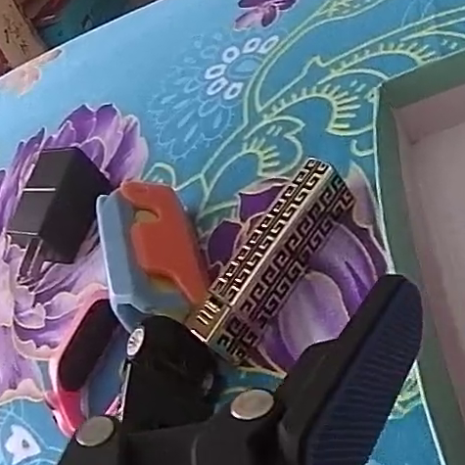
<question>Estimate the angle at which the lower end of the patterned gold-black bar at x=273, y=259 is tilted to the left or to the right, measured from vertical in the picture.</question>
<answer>36° left</answer>
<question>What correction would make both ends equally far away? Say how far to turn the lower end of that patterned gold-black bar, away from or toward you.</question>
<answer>turn it 11° away from me</answer>
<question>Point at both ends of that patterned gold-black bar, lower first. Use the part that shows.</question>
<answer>x=211, y=347 and x=338, y=172</answer>
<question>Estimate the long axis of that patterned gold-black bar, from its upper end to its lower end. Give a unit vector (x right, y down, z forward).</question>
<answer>(-0.63, 0.76, -0.17)</answer>
